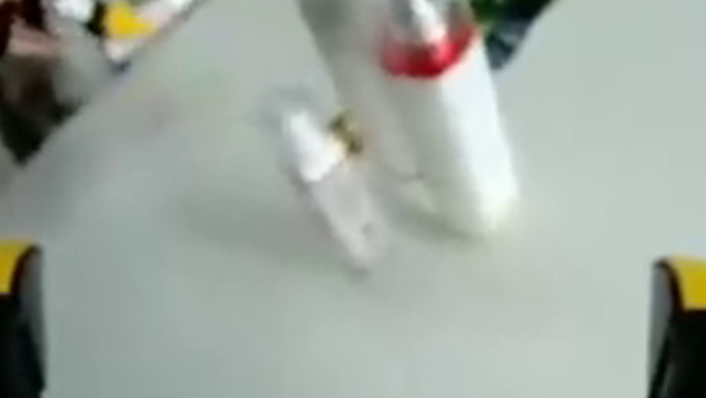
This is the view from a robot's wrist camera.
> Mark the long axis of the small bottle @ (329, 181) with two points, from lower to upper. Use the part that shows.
(380, 263) and (281, 97)
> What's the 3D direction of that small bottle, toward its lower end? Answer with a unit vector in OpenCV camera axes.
x=0.39, y=0.68, z=0.62
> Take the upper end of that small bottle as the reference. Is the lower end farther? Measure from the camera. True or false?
true
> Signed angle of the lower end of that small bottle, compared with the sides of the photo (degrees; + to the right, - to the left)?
31
